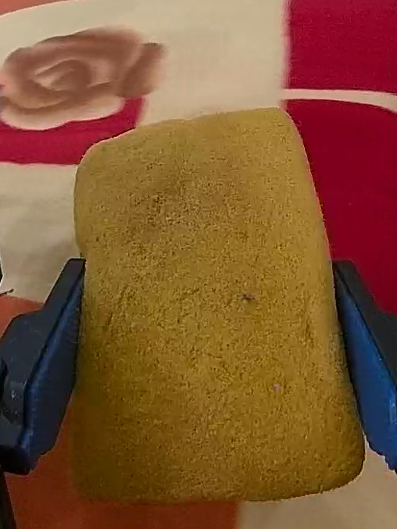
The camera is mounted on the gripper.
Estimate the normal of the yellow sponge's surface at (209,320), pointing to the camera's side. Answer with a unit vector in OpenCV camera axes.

(-0.19, -0.35, -0.92)

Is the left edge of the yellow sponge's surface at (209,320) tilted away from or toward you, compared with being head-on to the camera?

away

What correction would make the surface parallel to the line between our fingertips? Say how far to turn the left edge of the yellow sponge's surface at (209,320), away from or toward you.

turn it toward me by 11°

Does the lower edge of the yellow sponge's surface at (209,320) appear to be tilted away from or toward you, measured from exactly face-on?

toward

